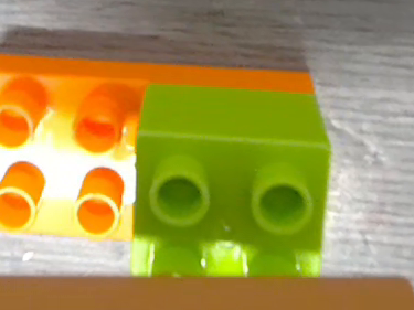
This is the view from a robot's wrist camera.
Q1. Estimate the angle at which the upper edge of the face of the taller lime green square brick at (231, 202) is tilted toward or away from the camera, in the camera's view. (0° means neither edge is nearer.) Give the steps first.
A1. Normal (right, down, forward): x=-0.06, y=0.40, z=-0.91
Result: Toward by 27°.

